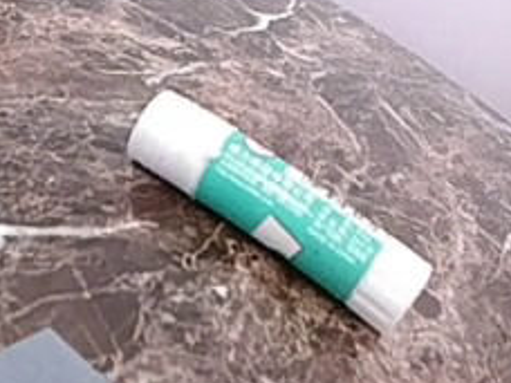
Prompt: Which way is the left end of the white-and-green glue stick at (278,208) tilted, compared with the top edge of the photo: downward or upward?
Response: Up

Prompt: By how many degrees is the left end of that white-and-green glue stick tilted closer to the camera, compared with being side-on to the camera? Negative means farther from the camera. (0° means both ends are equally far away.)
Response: -7

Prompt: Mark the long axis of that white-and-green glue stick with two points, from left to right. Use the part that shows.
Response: (140,117) and (410,308)

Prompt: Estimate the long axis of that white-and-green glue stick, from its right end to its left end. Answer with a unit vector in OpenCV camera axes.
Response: (-0.82, -0.55, 0.15)

